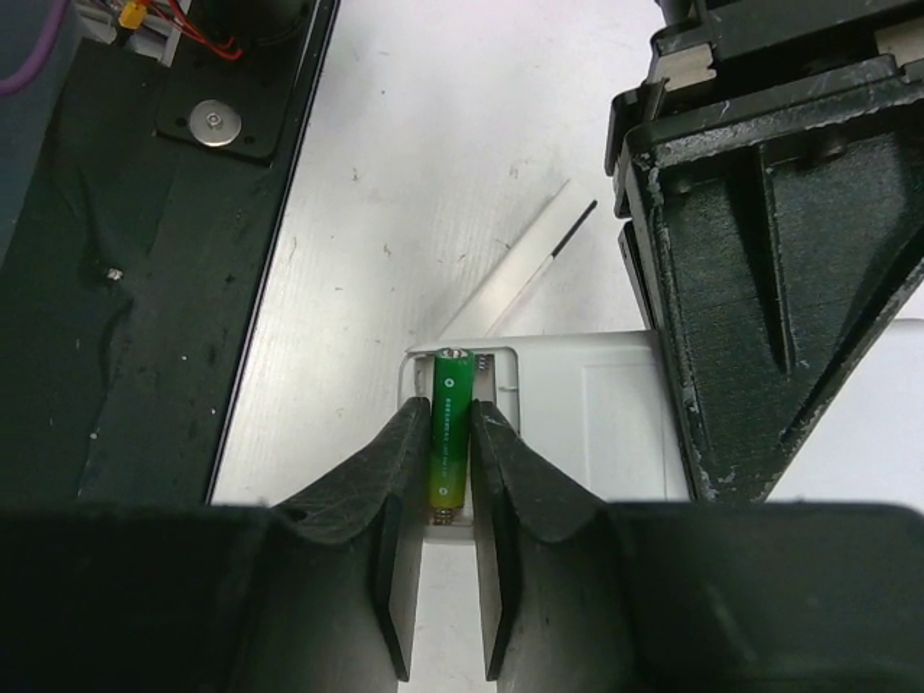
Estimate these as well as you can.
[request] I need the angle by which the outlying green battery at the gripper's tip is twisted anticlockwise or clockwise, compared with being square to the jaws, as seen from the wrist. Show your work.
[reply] Ends: upper <454, 348>; lower <446, 523>
Axis, lower to upper (right, down, forward): [0.05, -0.99, -0.12]
Fingers: [0.00, -0.77, 0.64]
Result: clockwise by 3 deg
